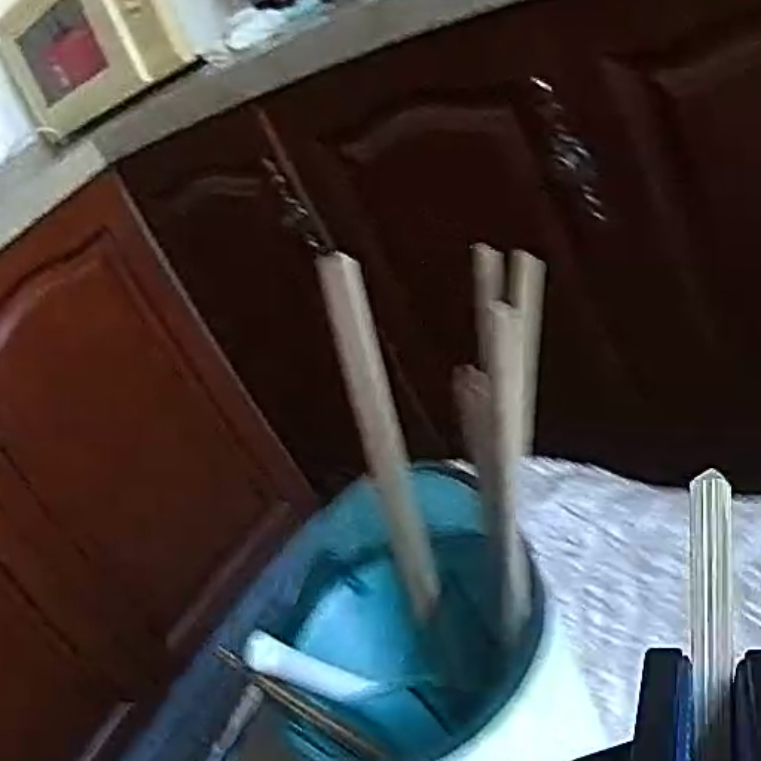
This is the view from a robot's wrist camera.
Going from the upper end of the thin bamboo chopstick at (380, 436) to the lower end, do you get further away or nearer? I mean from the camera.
further away
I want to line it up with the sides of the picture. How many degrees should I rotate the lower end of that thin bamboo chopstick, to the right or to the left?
turn it 15 degrees left
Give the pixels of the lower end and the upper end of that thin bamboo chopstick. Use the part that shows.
(433, 619) and (335, 252)
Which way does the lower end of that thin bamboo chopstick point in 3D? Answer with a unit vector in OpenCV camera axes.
x=0.25, y=0.96, z=0.12
